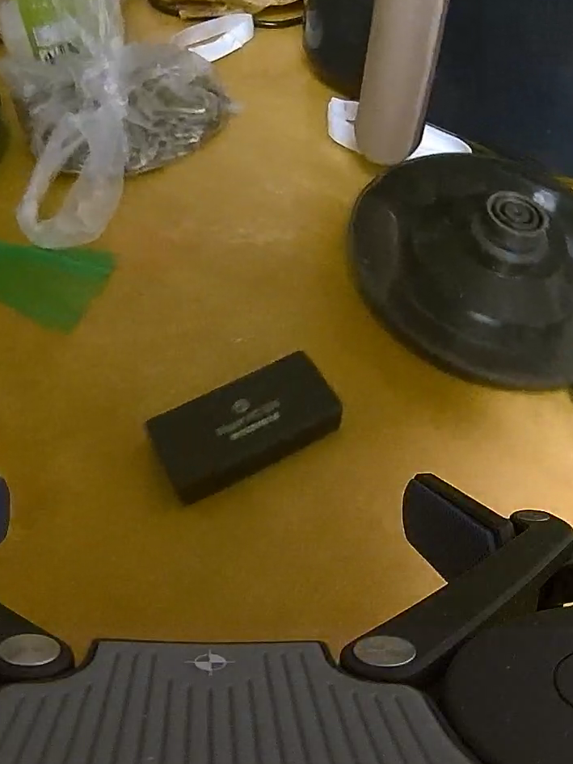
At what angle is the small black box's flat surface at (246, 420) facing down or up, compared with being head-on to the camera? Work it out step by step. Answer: Normal (right, down, forward): x=0.03, y=-0.51, z=-0.86
Result: Up by 27 degrees.
